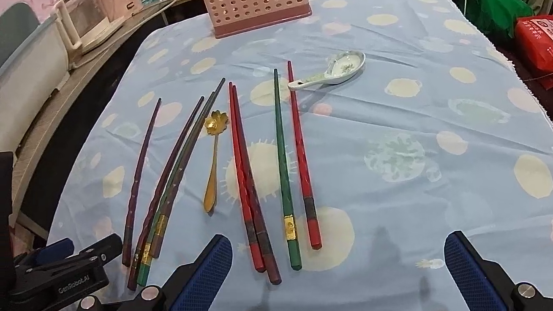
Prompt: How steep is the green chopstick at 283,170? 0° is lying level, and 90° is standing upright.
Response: 1°

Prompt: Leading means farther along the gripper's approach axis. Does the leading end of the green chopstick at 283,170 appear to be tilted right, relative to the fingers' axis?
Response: no

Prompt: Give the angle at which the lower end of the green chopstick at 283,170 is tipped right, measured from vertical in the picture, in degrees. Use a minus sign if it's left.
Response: 6

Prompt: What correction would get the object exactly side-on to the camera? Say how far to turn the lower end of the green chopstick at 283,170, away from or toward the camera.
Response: turn it away from the camera by 45°

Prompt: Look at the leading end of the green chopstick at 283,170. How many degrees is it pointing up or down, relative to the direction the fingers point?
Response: up by 37°

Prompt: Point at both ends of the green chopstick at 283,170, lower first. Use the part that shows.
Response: 296,270 and 275,69

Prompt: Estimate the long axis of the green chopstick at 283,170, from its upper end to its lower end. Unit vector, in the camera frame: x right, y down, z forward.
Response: (0.06, 0.75, -0.66)

